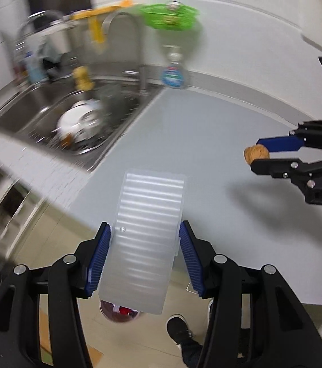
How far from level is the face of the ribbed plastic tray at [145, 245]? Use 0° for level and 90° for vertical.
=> 15 degrees.
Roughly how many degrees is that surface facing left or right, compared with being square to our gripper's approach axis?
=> Left by 6 degrees.
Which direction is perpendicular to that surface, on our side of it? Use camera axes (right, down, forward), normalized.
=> x=0.03, y=-0.31, z=-0.95
